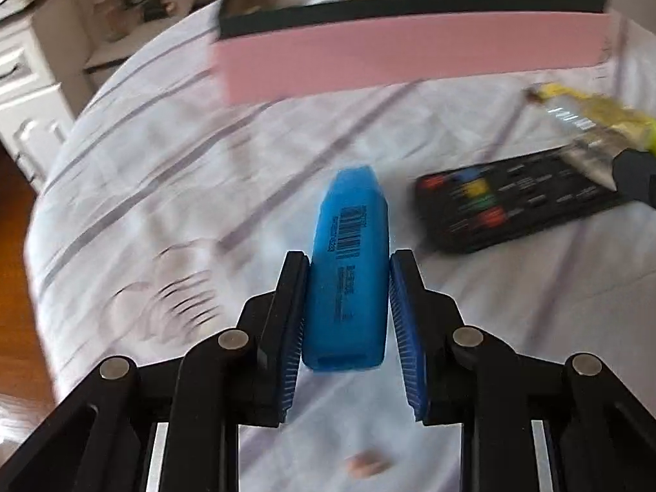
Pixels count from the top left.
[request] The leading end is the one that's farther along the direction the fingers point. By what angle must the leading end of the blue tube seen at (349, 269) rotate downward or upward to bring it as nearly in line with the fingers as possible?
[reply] turn it down by 21 deg
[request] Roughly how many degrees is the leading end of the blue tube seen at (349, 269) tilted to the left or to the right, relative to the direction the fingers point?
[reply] right by 4 deg
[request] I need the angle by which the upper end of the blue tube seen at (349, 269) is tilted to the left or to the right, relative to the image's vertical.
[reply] right by 3 deg
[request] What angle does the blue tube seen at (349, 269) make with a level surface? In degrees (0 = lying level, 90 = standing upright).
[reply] 7 deg
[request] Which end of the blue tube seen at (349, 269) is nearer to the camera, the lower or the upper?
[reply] lower
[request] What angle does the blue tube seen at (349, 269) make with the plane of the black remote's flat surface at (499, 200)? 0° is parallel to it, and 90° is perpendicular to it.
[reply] 7 deg
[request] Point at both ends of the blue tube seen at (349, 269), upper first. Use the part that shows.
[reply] (355, 166) and (343, 372)
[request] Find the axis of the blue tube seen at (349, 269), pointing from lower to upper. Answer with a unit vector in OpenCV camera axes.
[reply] x=0.08, y=-0.75, z=0.65
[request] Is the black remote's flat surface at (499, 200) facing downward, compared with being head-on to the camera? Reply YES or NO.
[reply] NO
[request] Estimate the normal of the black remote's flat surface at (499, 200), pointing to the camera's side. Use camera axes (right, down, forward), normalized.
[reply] x=-0.13, y=-0.56, z=-0.82
